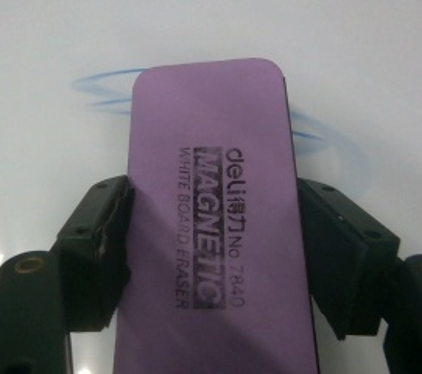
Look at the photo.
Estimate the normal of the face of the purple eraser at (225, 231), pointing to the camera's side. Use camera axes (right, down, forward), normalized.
(-0.02, -0.31, -0.95)
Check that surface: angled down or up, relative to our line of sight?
up
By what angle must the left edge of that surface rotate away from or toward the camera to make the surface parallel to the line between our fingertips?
turn it toward the camera by 7°
